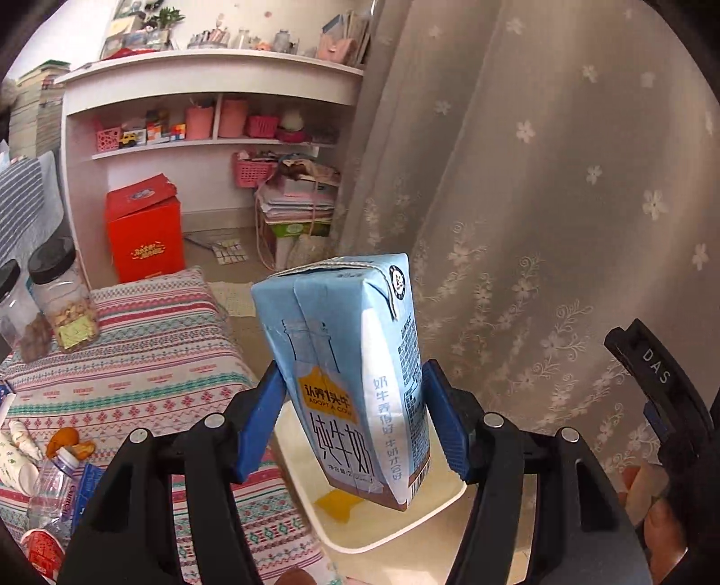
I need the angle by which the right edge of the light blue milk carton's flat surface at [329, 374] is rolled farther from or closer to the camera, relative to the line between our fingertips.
28° closer
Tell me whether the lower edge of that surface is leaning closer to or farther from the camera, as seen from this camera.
farther
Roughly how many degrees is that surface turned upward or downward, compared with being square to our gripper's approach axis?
4° down
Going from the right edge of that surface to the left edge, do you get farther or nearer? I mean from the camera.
farther
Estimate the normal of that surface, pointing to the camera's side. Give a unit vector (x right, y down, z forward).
x=-0.45, y=0.27, z=-0.85
